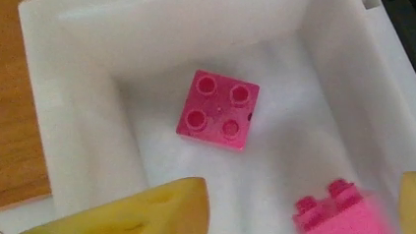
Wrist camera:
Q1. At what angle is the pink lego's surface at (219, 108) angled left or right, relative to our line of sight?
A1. left by 1 degree

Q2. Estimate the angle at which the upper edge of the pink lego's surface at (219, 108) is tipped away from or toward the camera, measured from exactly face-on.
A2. away from the camera by 8 degrees

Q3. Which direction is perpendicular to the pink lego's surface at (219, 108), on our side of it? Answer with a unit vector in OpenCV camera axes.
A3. x=-0.04, y=-0.12, z=-0.99

